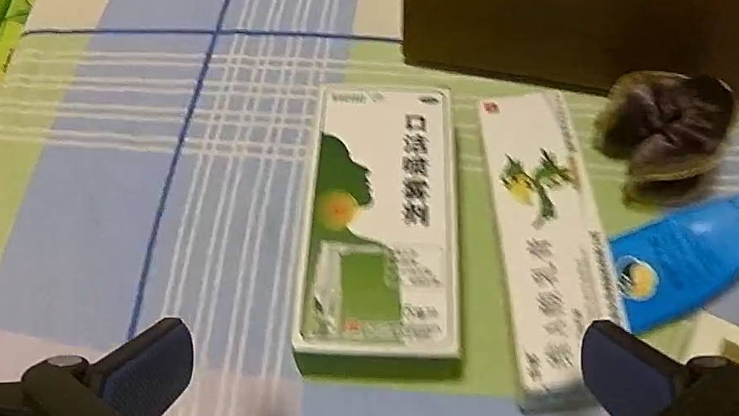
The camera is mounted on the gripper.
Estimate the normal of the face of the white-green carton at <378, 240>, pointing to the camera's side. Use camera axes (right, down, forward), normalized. [-0.02, -0.50, -0.87]
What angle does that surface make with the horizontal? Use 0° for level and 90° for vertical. 2°
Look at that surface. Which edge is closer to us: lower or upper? Lower
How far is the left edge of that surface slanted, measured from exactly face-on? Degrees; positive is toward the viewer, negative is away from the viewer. 0
